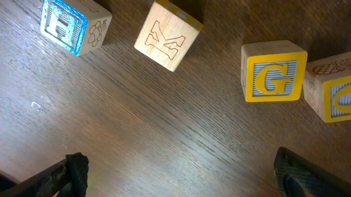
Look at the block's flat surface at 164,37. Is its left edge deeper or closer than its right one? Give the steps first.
Normal (right, down, forward): [-0.20, 0.46, -0.86]
Result: deeper
